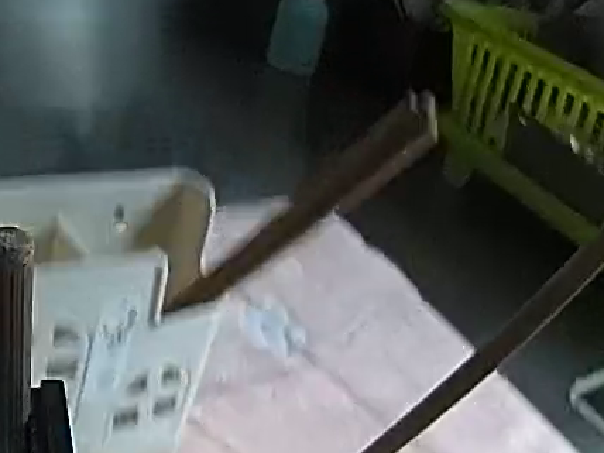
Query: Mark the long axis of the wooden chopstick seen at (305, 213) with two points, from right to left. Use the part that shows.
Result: (437, 106) and (168, 316)
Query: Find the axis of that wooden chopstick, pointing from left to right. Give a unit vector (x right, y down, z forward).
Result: x=0.75, y=-0.57, z=-0.34
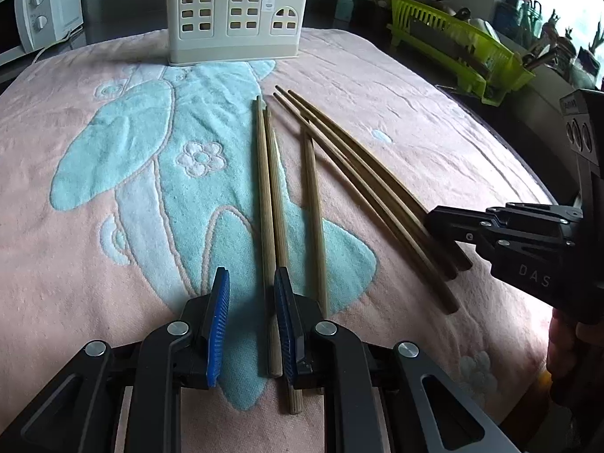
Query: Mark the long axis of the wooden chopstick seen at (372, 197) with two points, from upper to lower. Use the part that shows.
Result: (274, 93) and (455, 312)
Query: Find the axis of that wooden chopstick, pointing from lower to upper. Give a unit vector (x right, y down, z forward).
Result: x=-0.49, y=-0.76, z=0.43
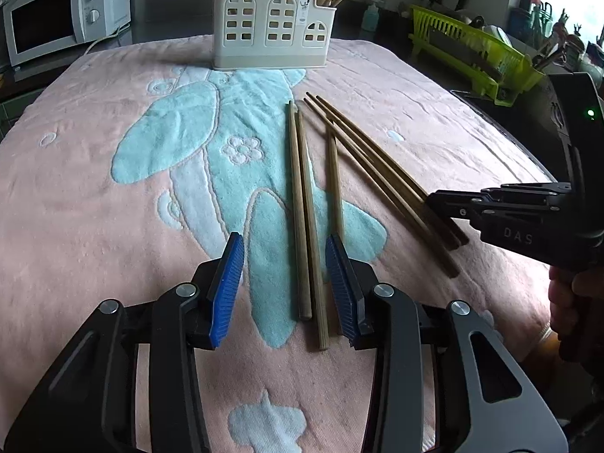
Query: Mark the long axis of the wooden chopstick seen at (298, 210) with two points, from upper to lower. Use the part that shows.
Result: (290, 100) and (306, 320)
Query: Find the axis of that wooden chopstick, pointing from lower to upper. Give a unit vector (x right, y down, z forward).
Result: x=-0.06, y=-0.82, z=0.58
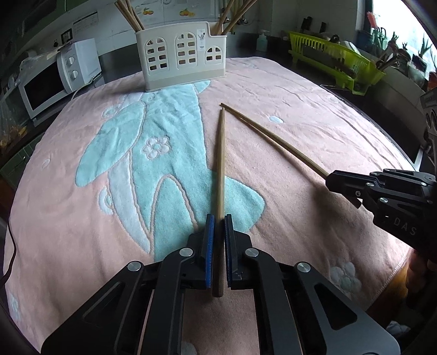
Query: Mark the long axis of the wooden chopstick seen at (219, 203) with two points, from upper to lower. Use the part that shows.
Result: (222, 107) and (217, 297)
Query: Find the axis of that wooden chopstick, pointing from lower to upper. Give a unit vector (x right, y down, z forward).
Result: x=0.02, y=-0.77, z=0.64
